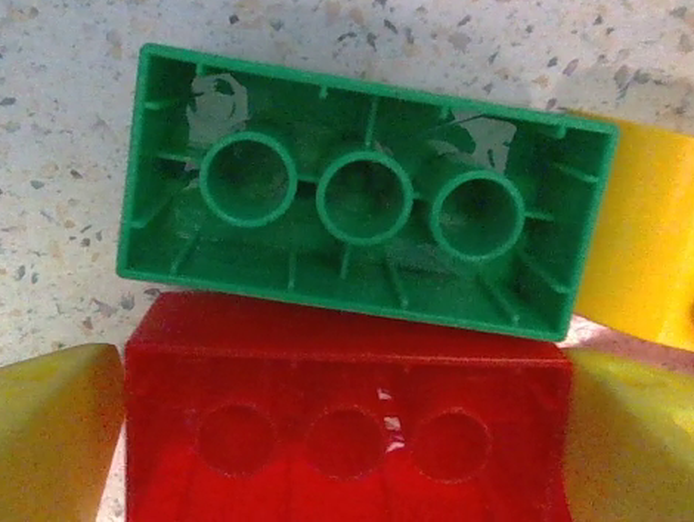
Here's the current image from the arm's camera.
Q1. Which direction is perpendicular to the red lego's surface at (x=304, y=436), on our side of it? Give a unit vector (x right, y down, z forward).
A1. (0.09, 0.28, -0.96)

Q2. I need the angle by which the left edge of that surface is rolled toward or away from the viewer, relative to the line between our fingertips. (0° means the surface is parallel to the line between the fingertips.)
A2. 4 degrees toward

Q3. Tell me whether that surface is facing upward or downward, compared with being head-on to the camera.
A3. down

